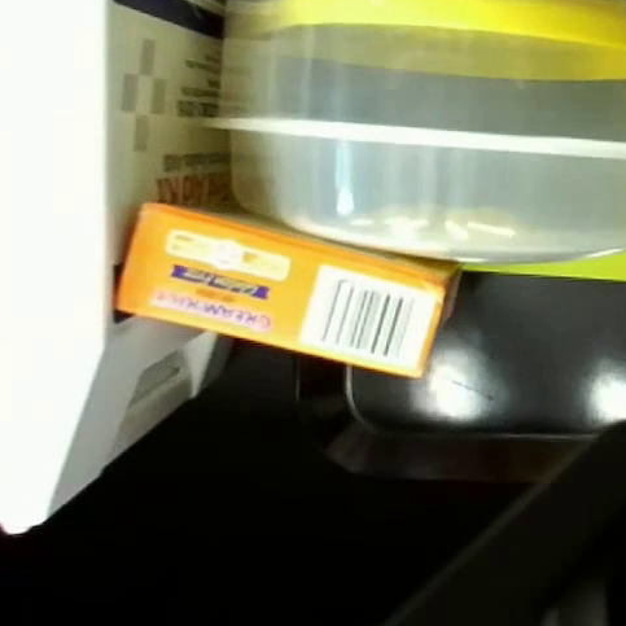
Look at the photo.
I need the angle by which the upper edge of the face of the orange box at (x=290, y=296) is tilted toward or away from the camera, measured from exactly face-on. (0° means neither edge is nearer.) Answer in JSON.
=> {"direction": "toward", "degrees": 7}
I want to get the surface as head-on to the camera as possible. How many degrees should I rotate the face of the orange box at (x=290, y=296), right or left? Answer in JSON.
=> {"turn": "right", "degrees": 11}
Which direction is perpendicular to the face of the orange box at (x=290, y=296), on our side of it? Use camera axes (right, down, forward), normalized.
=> (-0.17, 0.13, -0.98)
